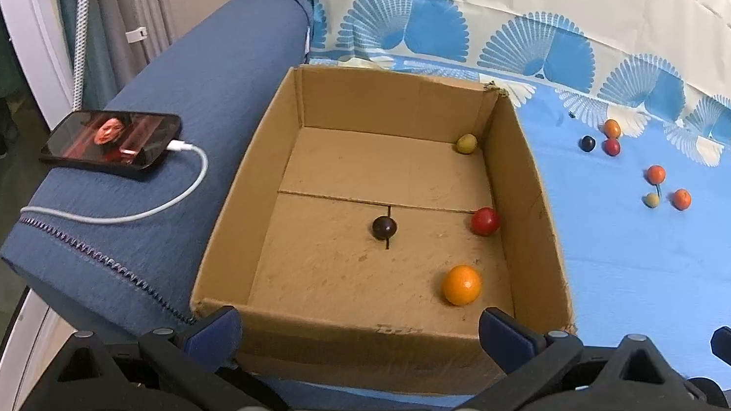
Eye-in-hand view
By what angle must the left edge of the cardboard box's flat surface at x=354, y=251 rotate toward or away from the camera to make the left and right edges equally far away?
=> Turn it away from the camera by 2°
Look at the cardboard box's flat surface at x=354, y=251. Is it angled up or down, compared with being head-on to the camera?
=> Up
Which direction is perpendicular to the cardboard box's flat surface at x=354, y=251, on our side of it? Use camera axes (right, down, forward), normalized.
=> (0.05, -0.65, -0.76)
